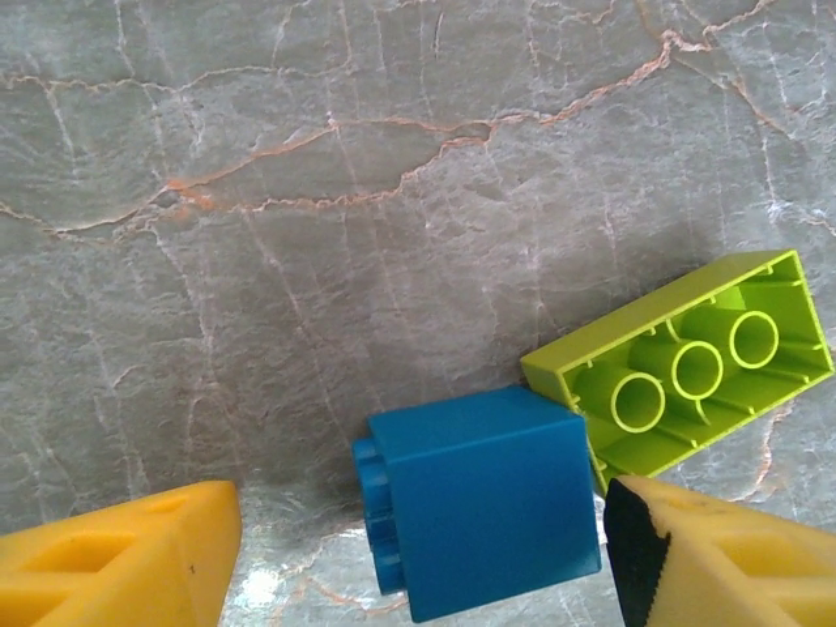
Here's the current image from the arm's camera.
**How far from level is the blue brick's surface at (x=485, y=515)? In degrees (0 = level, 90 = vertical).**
2°

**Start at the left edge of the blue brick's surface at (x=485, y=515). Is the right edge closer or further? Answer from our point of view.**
further

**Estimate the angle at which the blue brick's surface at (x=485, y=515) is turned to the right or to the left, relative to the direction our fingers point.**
12° to the right

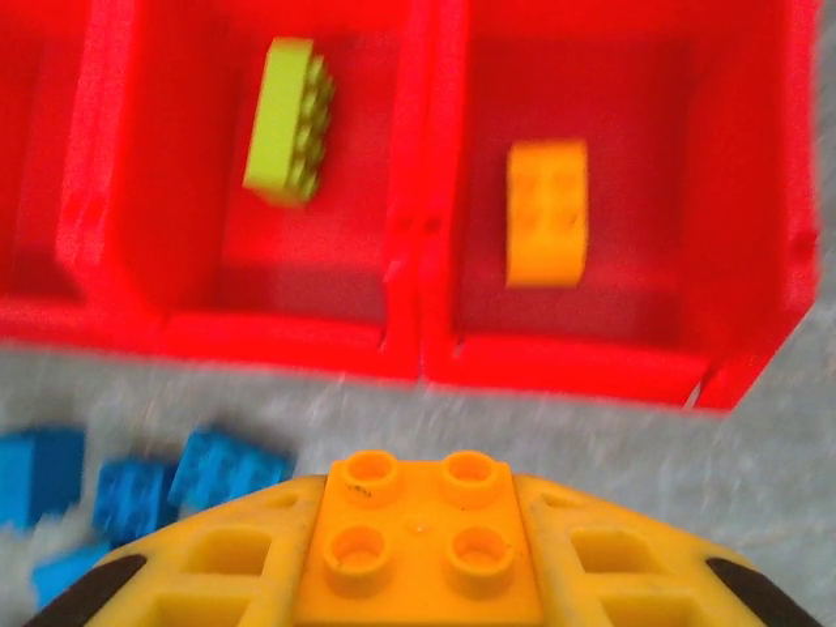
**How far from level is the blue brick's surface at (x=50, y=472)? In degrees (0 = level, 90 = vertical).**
87°

